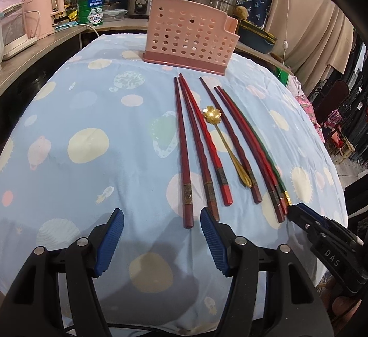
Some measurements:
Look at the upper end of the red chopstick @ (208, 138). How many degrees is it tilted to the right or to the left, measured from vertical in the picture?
Left by 21 degrees.
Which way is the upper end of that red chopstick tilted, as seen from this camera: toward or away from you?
Away.
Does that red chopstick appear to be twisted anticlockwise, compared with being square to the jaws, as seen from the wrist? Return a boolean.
True
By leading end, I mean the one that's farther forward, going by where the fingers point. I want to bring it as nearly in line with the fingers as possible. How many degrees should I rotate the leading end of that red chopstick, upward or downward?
Turn it down by 46 degrees.
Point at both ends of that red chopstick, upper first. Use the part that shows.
(180, 73) and (229, 205)
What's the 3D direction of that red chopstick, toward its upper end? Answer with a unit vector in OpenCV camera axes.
x=-0.20, y=-0.87, z=0.44
